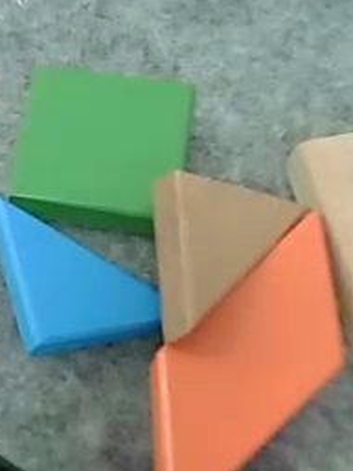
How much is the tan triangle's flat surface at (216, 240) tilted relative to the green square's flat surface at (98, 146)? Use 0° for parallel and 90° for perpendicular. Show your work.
Normal (right, down, forward): x=0.44, y=-0.44, z=-0.78
Other normal: x=0.27, y=-0.42, z=-0.86
Result: 11 deg
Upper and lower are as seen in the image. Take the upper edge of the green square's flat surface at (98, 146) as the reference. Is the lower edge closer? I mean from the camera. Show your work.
Normal (right, down, forward): x=0.27, y=-0.42, z=-0.86
Result: yes
